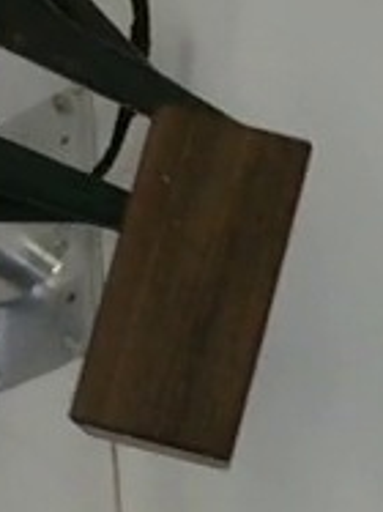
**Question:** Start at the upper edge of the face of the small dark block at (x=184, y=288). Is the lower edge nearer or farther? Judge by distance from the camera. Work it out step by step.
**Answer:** Normal (right, down, forward): [-0.10, -0.29, -0.95]
Result: Nearer.

